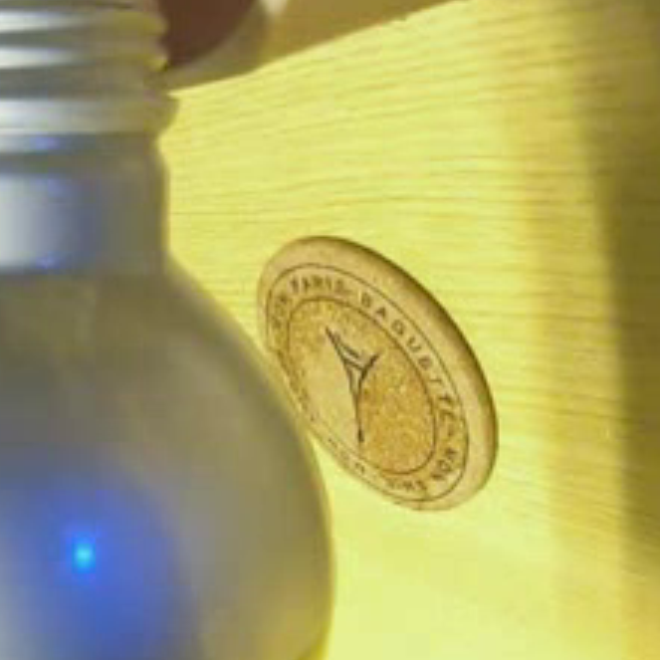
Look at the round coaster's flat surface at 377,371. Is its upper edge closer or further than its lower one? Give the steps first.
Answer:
Normal (right, down, forward): x=-0.70, y=0.42, z=-0.57
Result: closer
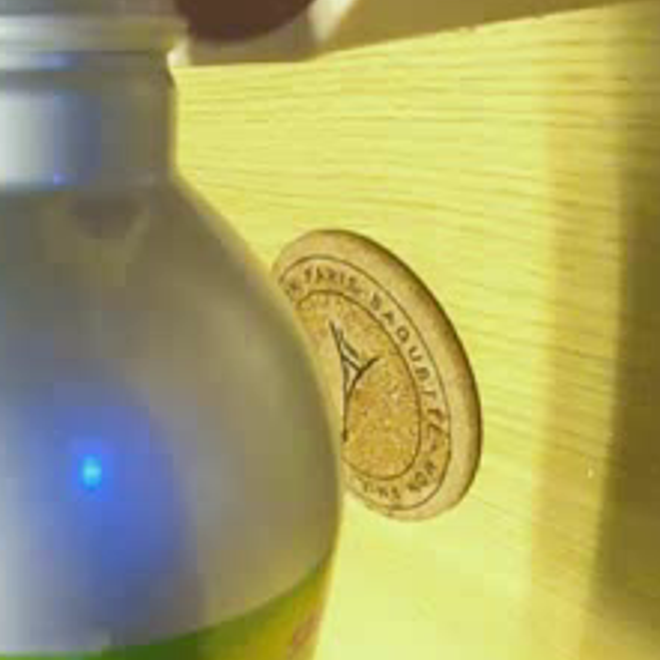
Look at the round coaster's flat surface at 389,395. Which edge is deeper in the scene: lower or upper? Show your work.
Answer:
Normal (right, down, forward): x=-0.75, y=0.30, z=-0.60
Result: the lower edge
